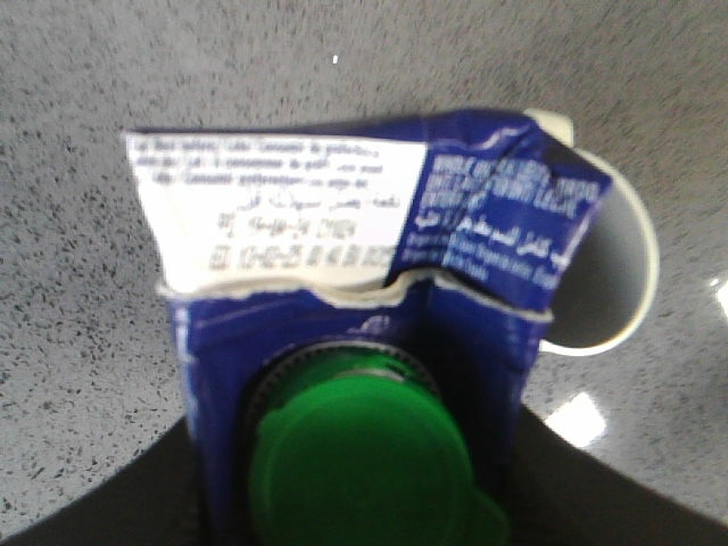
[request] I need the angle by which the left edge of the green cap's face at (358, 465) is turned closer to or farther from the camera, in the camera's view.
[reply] 7° closer
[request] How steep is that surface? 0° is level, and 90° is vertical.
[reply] 18°
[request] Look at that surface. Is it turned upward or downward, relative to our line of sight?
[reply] Down
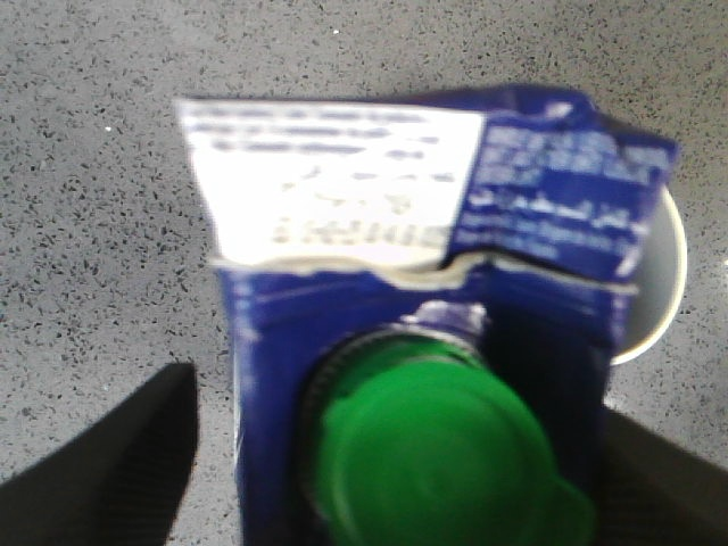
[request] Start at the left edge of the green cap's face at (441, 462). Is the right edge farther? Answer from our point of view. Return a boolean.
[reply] True
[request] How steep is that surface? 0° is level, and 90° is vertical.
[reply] 7°
